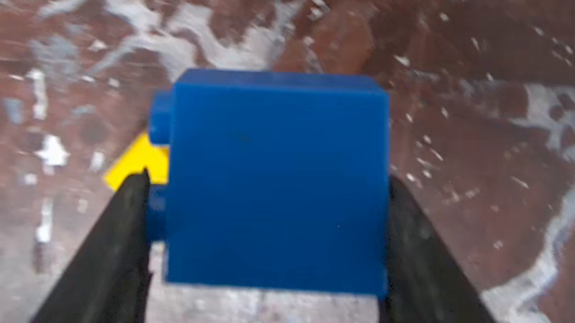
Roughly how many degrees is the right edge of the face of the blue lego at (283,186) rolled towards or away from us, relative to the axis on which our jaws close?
Towards us by 5°
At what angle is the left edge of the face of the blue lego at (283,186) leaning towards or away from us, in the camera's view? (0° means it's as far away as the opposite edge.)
Away from us by 2°
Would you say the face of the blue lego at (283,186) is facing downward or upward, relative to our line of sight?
Downward
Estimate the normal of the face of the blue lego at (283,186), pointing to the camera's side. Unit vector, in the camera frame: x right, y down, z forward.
x=-0.02, y=0.39, z=-0.92
